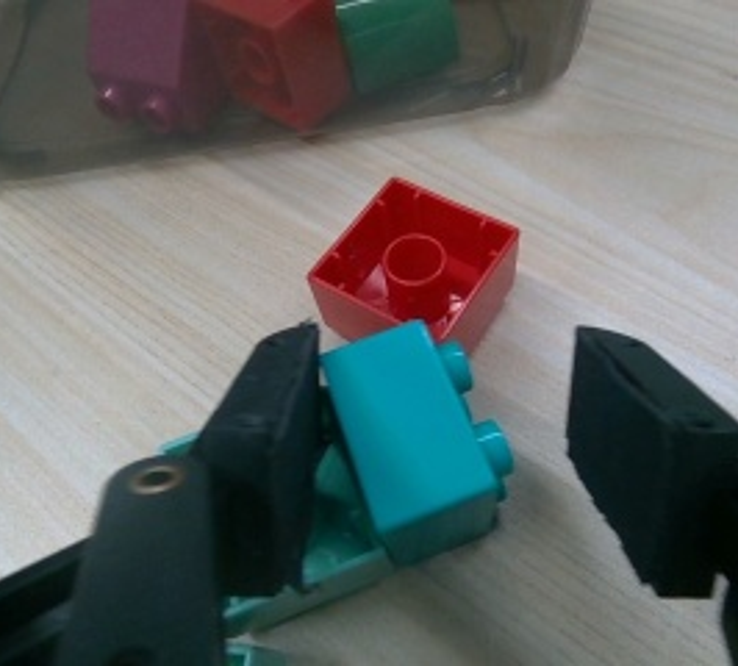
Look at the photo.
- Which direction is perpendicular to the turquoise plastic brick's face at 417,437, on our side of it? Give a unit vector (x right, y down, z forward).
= [-0.13, -0.53, -0.84]
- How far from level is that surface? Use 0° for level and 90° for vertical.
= 2°
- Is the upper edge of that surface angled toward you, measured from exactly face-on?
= Nope
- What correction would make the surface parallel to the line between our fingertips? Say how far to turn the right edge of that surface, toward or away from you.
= Turn it away from me by 6°
